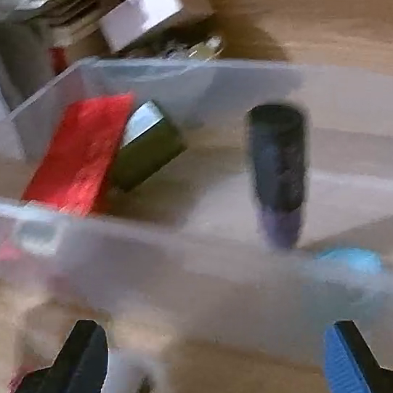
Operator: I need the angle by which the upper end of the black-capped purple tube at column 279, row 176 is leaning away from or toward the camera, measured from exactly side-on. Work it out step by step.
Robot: Ends: upper column 274, row 102; lower column 283, row 249
Axis, lower to upper (right, down, forward): (-0.16, -0.79, -0.60)
Result: toward the camera by 37 degrees
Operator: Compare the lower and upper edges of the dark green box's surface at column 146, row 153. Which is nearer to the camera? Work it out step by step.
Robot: Normal (right, down, forward): (0.47, 0.51, -0.72)
Result: the upper edge
